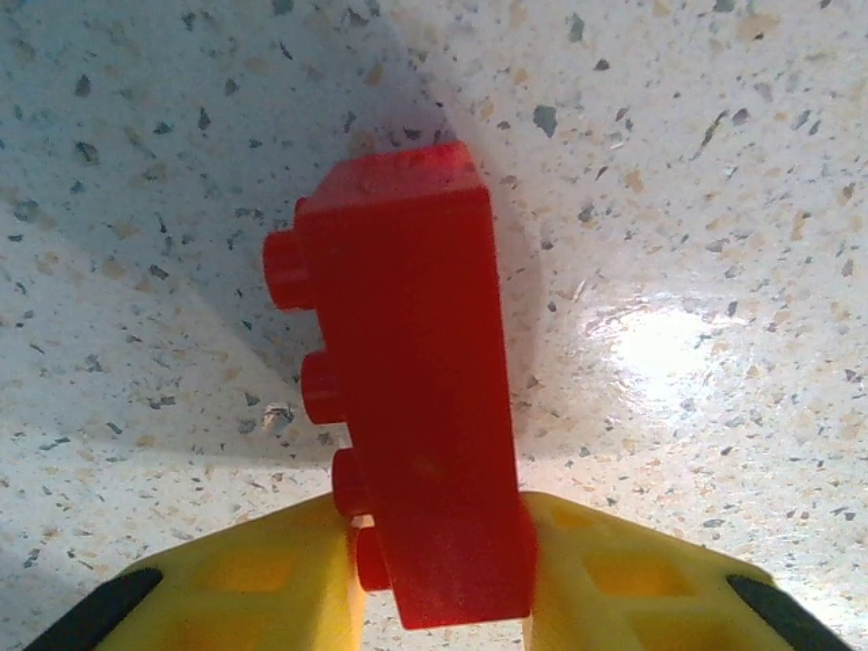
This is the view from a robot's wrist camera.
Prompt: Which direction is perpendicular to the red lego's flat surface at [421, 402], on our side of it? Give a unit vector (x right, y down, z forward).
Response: [-0.02, 0.41, -0.91]

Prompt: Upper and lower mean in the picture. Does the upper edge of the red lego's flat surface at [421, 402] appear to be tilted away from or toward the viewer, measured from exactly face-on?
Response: Toward.

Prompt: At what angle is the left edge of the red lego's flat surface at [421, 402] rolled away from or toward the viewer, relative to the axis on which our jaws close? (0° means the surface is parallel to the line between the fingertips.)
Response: 0°.

